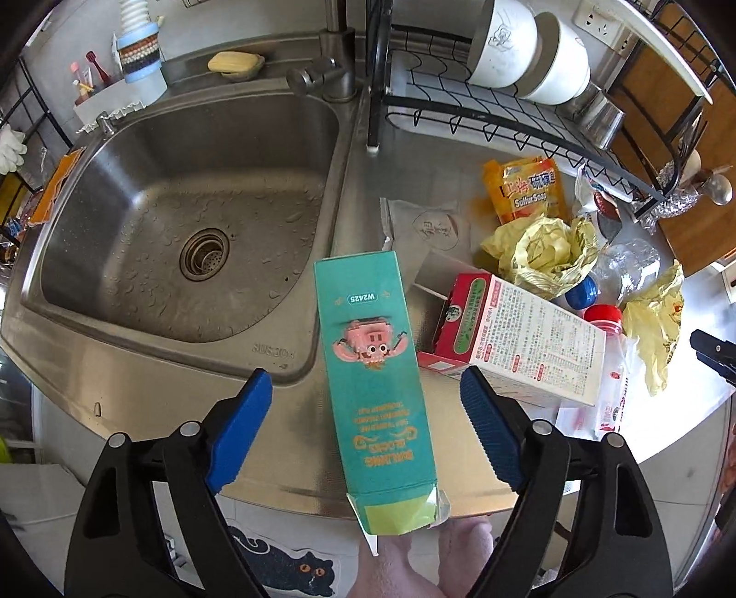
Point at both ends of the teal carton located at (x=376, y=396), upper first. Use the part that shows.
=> (x=353, y=254) and (x=400, y=534)
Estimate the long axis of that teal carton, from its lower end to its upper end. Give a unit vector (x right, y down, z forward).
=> (-0.16, -0.94, 0.31)
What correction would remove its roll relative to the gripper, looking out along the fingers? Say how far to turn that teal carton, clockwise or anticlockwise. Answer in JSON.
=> {"turn": "clockwise", "degrees": 11}
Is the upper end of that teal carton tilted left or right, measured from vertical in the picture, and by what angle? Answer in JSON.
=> {"direction": "left", "degrees": 10}
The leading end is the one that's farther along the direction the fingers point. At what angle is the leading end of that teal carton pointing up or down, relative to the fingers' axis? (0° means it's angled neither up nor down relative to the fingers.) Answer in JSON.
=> {"direction": "up", "degrees": 56}
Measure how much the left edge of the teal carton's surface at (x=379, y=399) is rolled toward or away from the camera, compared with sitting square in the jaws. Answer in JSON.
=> {"direction": "none", "degrees": 0}
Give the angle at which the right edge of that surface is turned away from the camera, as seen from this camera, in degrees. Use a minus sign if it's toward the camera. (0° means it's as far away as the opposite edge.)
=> 3
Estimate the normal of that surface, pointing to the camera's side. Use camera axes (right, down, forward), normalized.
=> (0.02, -0.32, -0.95)
